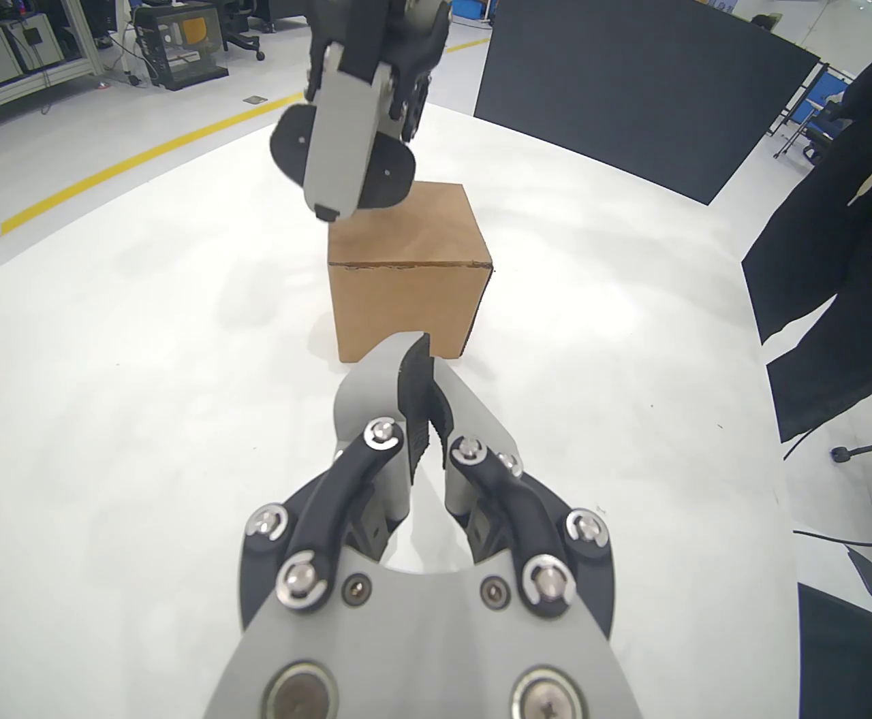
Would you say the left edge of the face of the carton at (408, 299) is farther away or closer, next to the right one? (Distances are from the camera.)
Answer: Closer
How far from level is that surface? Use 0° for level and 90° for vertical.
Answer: 85°
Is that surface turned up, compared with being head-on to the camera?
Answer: No
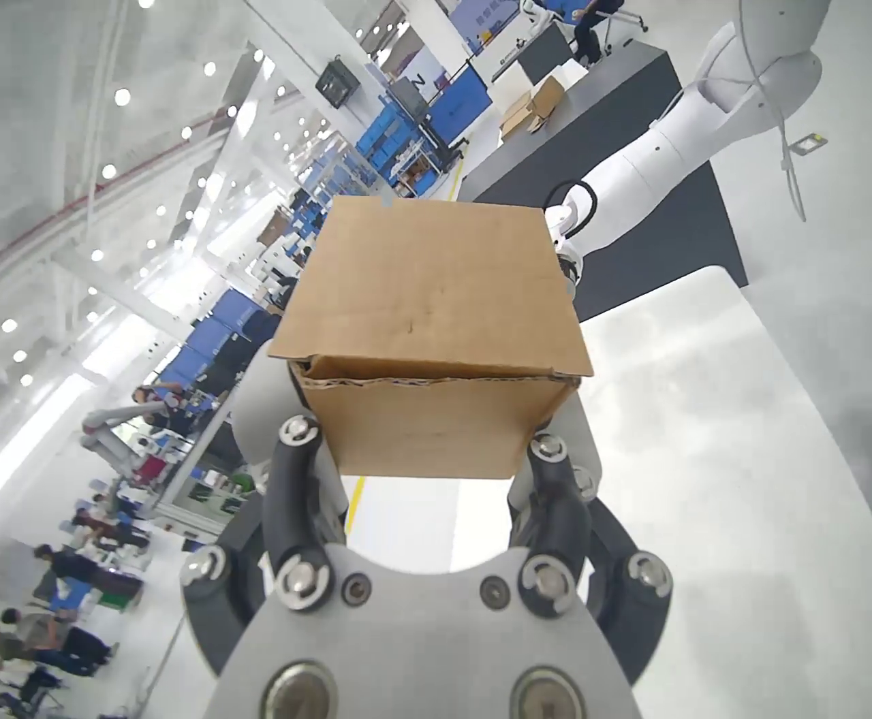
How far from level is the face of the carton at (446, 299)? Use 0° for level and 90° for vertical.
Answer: 47°
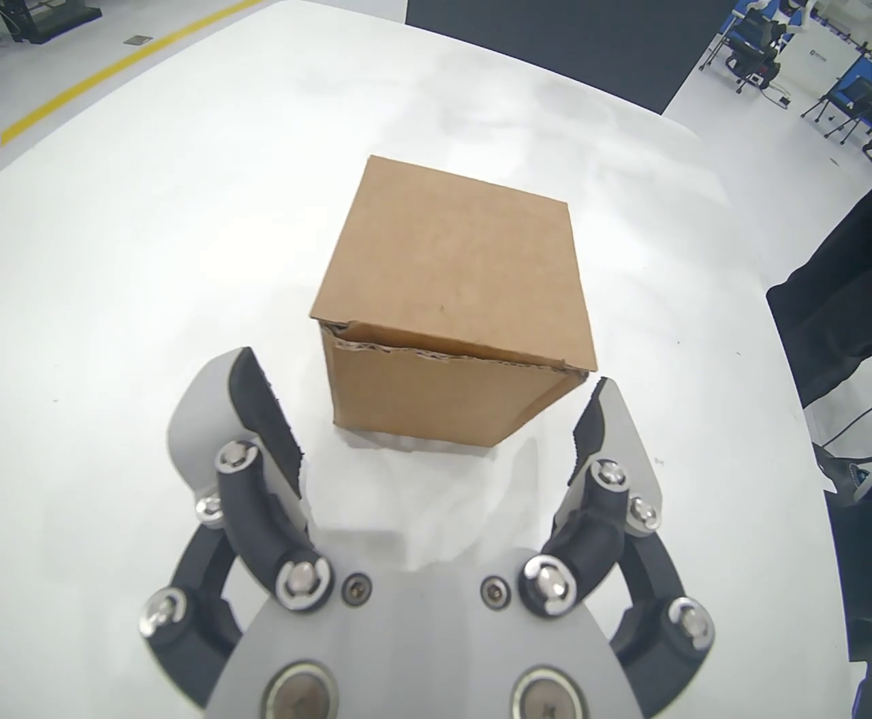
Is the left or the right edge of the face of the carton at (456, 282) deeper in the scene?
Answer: The right edge
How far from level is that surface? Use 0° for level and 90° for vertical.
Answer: 4°
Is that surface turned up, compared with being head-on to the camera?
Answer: Yes
